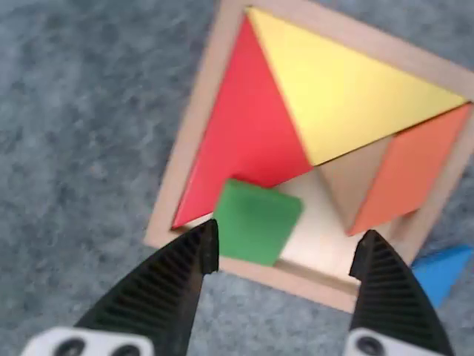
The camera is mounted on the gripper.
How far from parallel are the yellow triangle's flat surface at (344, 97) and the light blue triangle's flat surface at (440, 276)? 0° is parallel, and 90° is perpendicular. 2°
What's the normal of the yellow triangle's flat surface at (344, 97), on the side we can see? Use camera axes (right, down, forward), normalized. [-0.01, 0.28, -0.96]
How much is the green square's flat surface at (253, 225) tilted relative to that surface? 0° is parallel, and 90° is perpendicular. 2°
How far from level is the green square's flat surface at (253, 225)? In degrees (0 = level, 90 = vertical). 2°
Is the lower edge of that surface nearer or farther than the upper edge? farther
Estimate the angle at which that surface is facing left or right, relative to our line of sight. right by 3°
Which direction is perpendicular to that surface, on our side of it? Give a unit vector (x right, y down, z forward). [0.00, 0.31, -0.95]
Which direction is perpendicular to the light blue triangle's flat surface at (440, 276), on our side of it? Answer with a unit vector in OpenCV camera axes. [-0.03, 0.30, -0.95]
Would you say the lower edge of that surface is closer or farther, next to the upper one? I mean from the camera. farther
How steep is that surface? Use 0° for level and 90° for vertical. 3°
